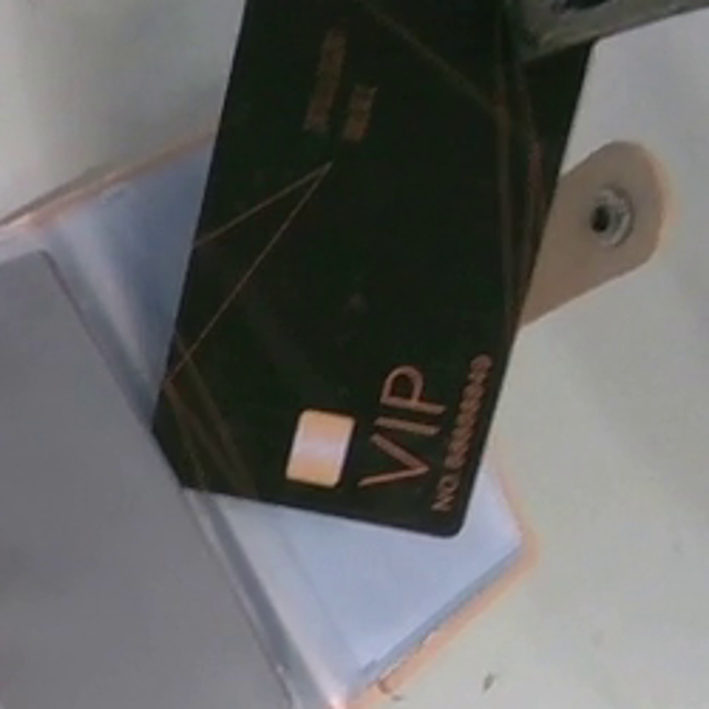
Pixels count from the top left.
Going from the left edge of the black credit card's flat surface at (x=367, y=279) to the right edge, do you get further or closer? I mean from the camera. further
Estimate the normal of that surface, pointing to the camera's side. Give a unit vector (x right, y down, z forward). [0.20, -0.05, -0.98]
